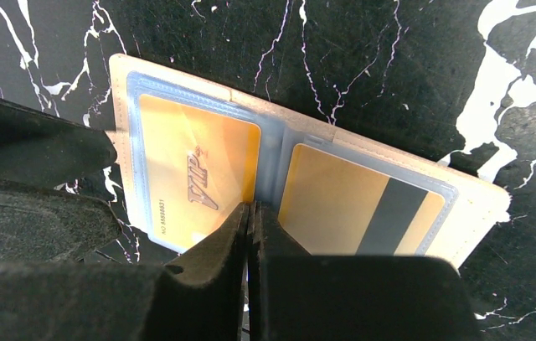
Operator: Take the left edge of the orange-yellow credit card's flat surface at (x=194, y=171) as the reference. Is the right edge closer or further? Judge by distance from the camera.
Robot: Closer.
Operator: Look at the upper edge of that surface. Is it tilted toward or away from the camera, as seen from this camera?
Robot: Toward.
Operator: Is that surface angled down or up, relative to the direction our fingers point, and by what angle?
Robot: 21° up.
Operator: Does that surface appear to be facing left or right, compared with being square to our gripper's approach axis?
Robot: Left.
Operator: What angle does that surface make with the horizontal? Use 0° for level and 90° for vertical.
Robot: 3°.
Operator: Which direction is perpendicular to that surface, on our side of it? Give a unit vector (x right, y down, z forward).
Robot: x=-0.41, y=0.44, z=-0.80
